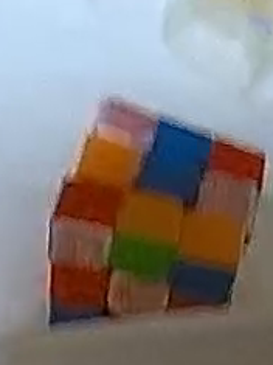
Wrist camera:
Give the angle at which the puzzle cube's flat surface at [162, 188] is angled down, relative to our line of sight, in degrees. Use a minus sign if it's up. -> -43
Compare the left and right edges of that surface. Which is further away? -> The right edge
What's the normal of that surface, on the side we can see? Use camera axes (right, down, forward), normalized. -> (0.19, -0.68, -0.71)
